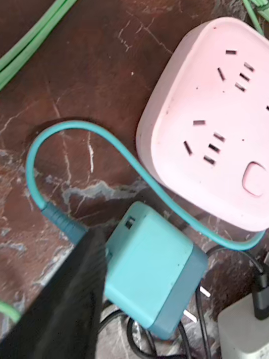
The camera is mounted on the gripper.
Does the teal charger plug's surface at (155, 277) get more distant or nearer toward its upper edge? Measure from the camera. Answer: nearer
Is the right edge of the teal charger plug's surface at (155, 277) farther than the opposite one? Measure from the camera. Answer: yep
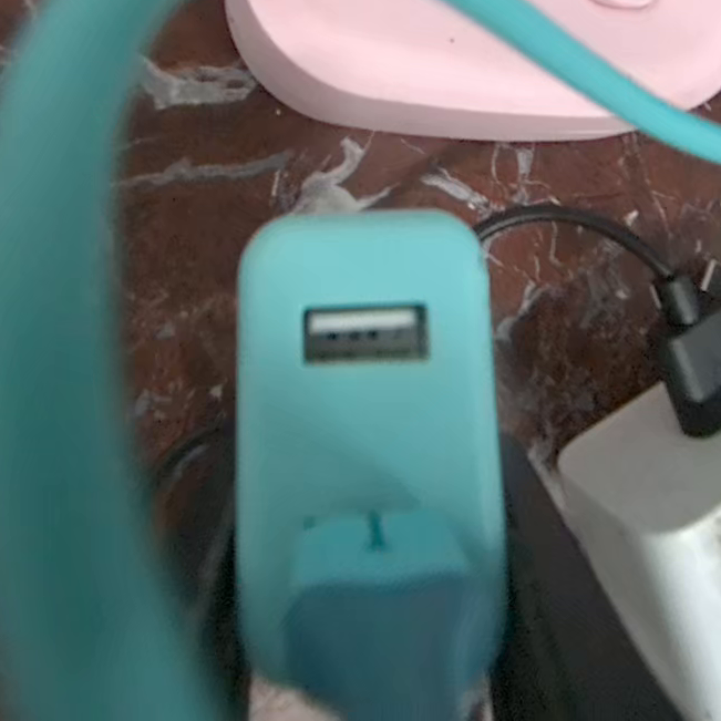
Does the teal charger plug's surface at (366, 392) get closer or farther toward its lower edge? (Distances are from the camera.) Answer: farther
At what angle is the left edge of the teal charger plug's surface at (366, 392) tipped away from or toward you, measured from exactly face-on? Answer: 1 deg toward
